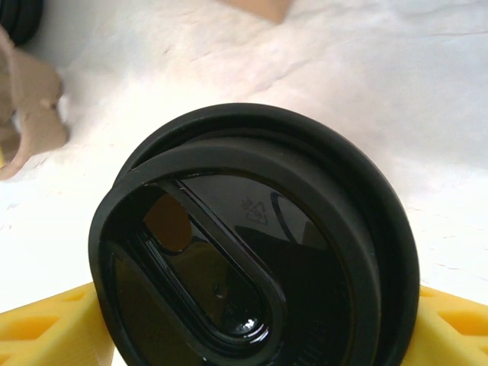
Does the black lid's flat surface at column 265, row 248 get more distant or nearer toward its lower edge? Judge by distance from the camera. more distant
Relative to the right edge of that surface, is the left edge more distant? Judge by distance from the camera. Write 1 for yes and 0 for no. 1
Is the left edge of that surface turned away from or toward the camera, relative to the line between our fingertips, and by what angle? 20 deg away
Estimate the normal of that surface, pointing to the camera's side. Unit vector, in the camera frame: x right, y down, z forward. (-0.34, 0.22, -0.91)
